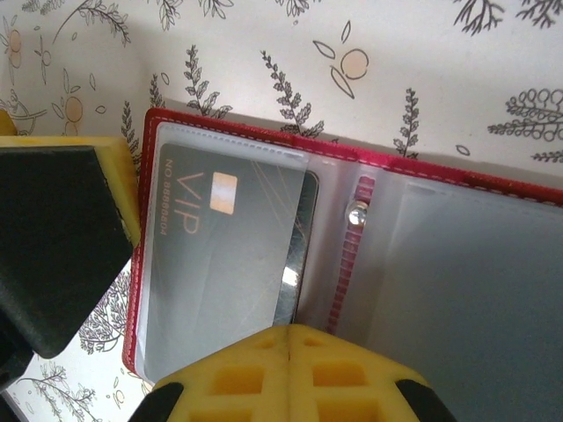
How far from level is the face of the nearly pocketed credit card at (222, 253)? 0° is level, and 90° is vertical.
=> 4 degrees
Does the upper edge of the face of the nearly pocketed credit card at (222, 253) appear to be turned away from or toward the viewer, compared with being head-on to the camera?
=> Toward
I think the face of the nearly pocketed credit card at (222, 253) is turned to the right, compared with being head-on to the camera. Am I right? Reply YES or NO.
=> NO
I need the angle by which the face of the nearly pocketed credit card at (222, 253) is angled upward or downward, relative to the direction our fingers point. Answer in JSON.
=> {"direction": "up", "degrees": 17}
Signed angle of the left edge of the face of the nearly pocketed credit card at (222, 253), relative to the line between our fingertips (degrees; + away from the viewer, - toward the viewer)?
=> 26
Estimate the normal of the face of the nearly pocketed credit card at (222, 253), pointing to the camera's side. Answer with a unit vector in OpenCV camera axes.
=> [-0.45, 0.13, -0.89]
